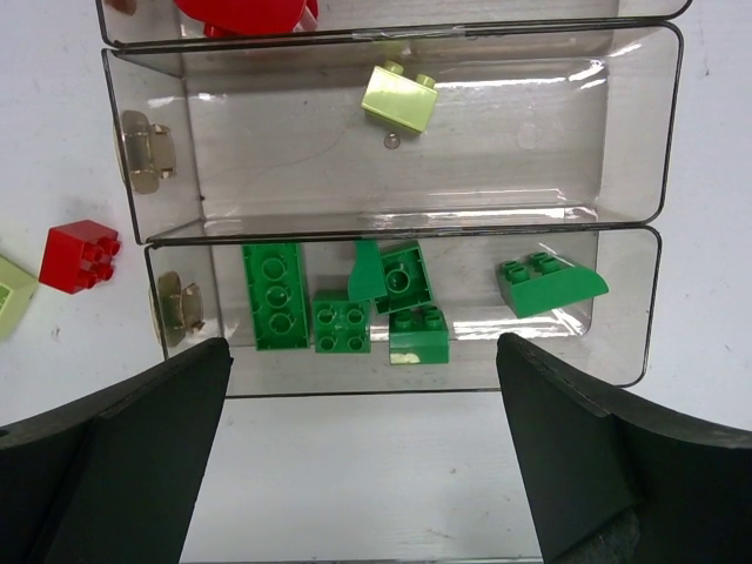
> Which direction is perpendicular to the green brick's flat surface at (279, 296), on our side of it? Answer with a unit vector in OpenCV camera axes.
x=-0.02, y=0.23, z=-0.97
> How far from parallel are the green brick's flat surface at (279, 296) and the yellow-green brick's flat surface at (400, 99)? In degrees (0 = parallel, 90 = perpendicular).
1 degree
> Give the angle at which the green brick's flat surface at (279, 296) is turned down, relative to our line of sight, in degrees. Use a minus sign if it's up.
15
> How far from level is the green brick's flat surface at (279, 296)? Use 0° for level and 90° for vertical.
3 degrees
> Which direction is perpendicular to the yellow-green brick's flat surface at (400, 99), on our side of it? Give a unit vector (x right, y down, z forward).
x=-0.04, y=0.25, z=-0.97
